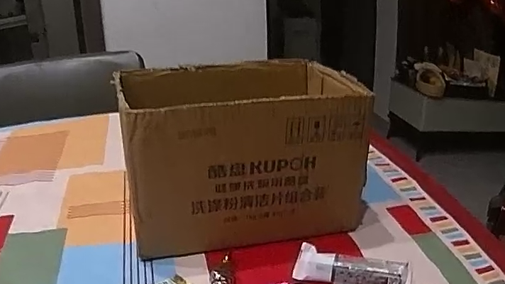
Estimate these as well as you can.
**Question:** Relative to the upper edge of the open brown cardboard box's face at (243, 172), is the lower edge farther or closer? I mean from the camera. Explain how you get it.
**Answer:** Normal (right, down, forward): x=0.30, y=0.39, z=-0.87
Result: Farther

